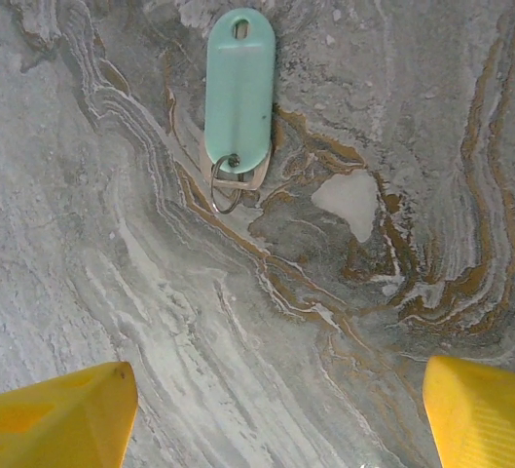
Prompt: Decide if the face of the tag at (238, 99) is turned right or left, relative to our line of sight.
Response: left

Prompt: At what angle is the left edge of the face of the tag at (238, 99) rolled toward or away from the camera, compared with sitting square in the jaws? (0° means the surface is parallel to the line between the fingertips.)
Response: away by 19°

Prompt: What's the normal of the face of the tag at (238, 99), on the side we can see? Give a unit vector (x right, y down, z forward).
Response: x=-0.37, y=0.11, z=-0.92

